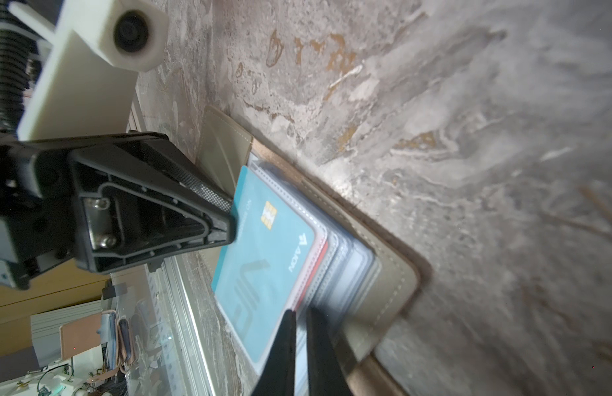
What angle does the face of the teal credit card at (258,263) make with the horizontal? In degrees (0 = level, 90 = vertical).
1 deg
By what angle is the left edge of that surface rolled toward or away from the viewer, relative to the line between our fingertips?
42 deg away from the viewer
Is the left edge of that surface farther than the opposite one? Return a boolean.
True
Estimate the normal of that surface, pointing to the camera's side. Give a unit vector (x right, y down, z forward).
[-0.65, 0.07, -0.75]
